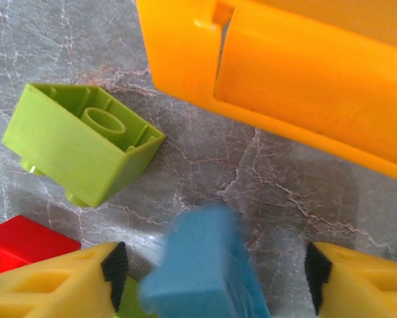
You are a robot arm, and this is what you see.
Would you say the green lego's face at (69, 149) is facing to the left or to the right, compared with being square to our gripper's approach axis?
Left
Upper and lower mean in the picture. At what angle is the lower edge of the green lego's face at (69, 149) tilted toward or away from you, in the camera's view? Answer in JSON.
{"direction": "away", "degrees": 16}
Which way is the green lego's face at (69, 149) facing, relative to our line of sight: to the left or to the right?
Left
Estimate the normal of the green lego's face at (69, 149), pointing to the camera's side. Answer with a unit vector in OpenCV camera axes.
[-0.21, 0.25, -0.95]
